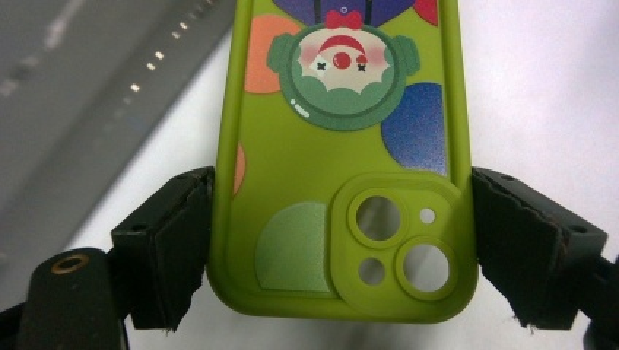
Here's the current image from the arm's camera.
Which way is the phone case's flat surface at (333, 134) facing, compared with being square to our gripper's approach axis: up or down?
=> Up.
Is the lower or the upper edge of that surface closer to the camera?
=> The lower edge.
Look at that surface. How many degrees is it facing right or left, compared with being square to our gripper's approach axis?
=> 2 deg left.
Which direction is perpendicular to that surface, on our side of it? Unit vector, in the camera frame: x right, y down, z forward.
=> (-0.04, -0.23, -0.97)
